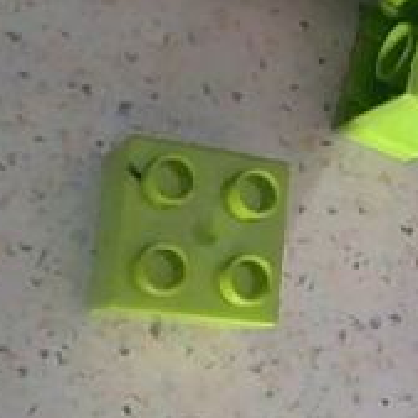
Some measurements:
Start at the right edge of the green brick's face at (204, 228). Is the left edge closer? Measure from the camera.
Yep

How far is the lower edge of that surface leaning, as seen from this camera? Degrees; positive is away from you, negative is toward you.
-8

